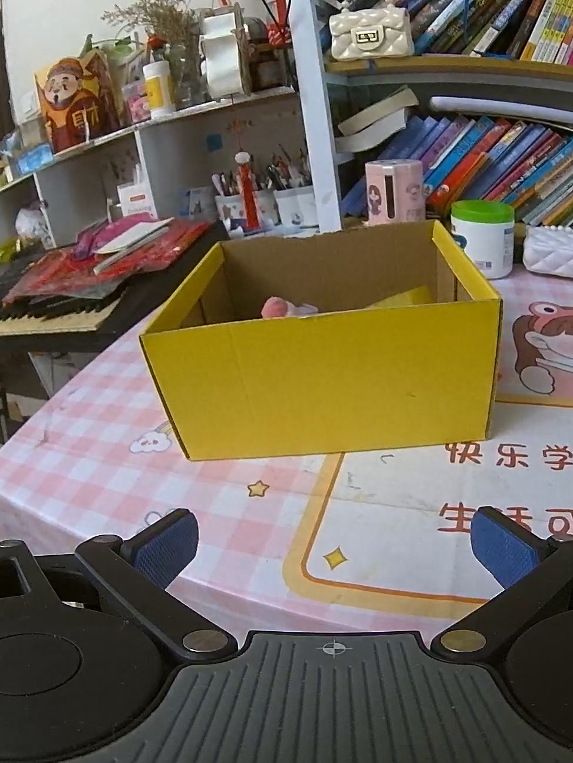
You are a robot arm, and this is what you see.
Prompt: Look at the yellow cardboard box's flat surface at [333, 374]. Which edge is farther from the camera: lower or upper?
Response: lower

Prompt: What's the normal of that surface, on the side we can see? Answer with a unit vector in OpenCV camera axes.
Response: x=-0.10, y=0.58, z=-0.81

